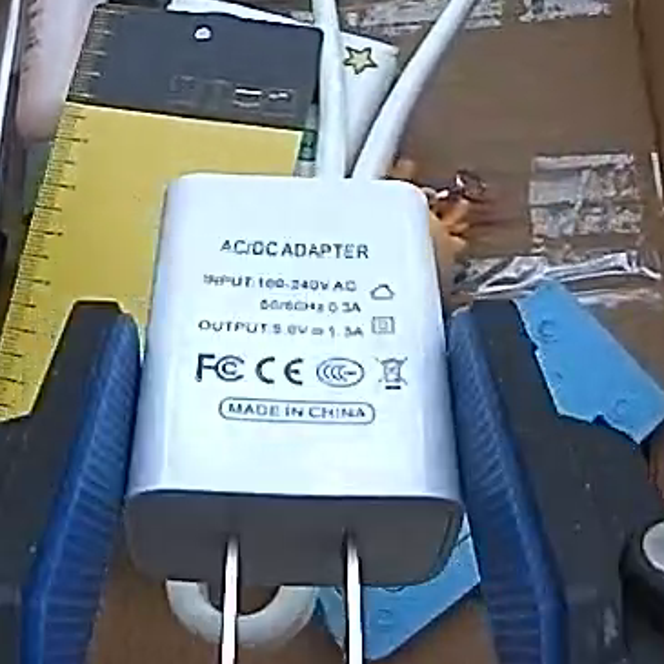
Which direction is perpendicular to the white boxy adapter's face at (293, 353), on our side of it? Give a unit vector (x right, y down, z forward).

(0.05, -0.43, -0.90)

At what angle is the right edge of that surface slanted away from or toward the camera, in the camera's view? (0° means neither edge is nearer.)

2° away.

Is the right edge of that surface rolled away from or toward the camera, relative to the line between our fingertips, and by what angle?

1° away.

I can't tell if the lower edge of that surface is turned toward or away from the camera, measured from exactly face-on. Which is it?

Toward.

